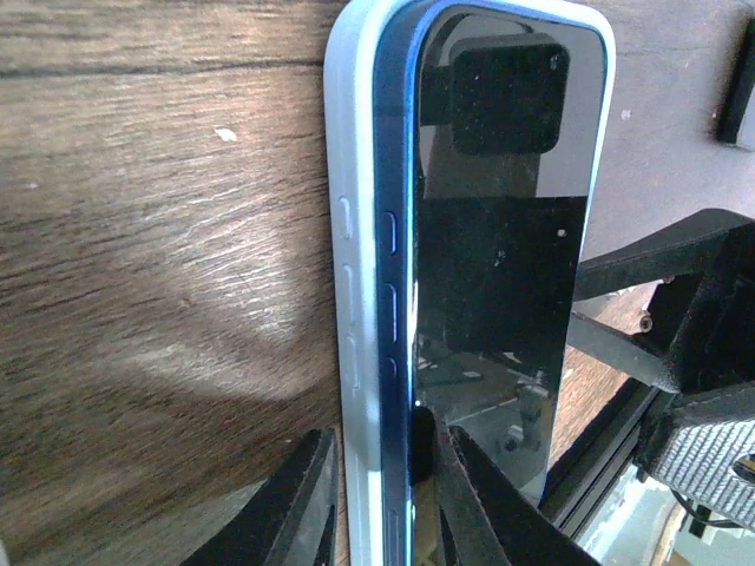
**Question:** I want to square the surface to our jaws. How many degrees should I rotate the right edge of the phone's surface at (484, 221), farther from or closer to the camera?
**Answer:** Turn it 39° closer to the camera.

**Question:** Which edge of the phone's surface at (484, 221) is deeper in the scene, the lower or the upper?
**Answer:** Lower.

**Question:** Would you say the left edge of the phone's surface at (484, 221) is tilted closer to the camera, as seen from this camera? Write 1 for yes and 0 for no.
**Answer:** 1

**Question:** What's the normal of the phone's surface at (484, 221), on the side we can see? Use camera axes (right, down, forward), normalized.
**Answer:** [0.63, 0.28, -0.73]

